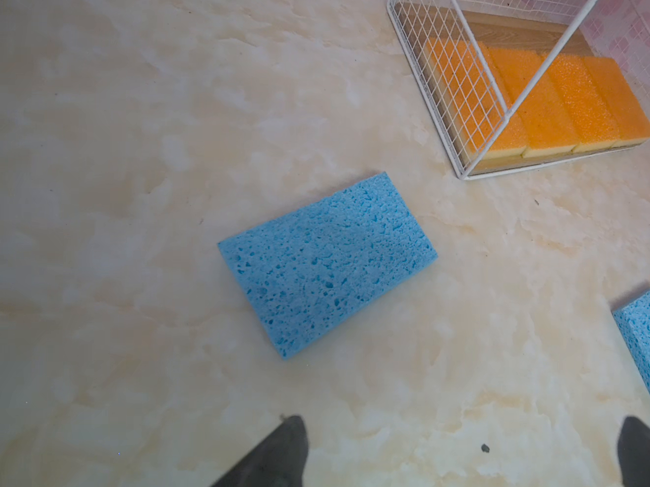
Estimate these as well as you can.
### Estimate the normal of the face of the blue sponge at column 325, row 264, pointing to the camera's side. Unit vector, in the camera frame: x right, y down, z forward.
x=0.07, y=-0.37, z=-0.93

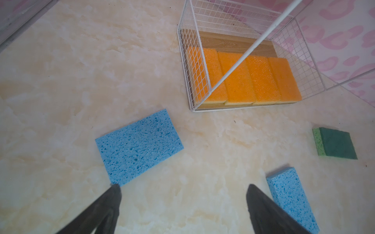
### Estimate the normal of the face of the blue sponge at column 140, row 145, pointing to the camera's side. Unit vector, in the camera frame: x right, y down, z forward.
x=0.31, y=-0.29, z=-0.91

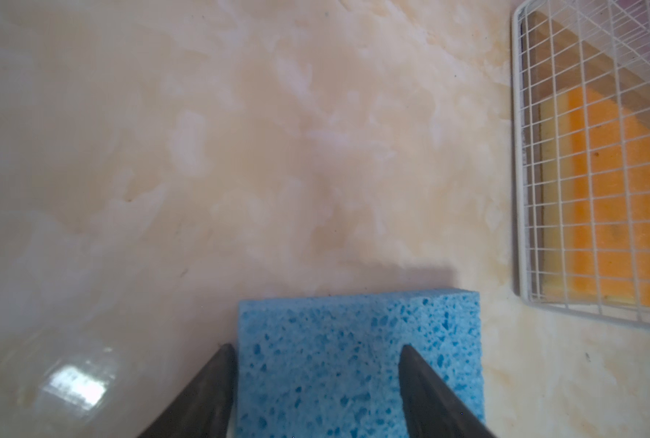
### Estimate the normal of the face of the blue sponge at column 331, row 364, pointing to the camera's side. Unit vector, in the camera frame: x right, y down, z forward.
x=0.37, y=-0.08, z=-0.93

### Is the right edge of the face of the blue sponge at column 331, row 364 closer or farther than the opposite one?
Farther.

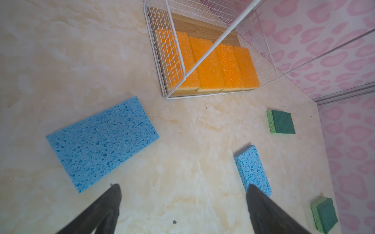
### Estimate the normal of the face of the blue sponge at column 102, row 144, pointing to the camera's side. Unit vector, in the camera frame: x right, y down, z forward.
x=0.51, y=-0.24, z=-0.83

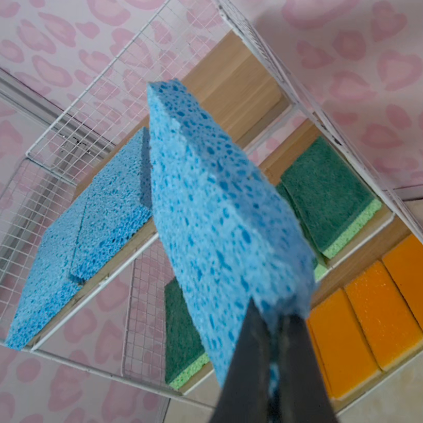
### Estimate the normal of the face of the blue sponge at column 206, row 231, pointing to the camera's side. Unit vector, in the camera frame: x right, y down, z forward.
x=-0.89, y=0.18, z=-0.42

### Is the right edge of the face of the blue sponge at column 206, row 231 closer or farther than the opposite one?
Closer.

